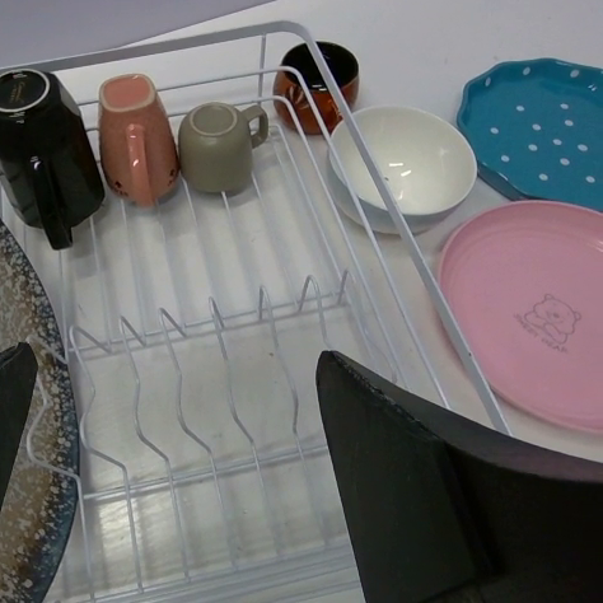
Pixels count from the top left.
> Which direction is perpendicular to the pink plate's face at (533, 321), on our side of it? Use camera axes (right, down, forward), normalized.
(0.15, -0.45, -0.88)
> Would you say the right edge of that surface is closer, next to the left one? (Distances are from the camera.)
no
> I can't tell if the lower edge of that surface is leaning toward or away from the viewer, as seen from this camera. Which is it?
toward
